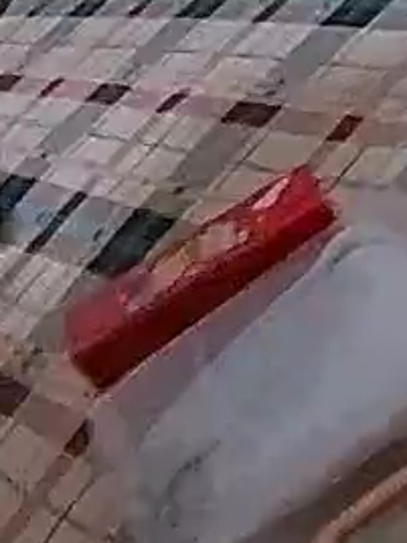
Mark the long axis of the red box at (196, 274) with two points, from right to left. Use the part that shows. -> (325, 191) and (71, 359)
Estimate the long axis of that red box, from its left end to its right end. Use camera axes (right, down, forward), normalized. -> [0.84, -0.53, -0.09]
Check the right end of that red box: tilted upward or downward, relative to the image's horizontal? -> up
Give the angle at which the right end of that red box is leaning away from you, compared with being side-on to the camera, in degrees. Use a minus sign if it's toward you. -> -5
